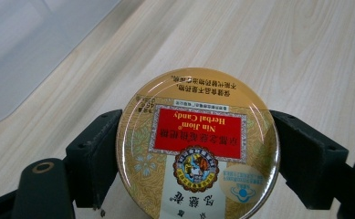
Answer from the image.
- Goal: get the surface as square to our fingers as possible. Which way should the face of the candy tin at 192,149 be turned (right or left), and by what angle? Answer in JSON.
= {"turn": "left", "degrees": 2}
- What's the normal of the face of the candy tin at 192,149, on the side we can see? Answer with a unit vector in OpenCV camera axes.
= (0.03, -0.31, -0.95)
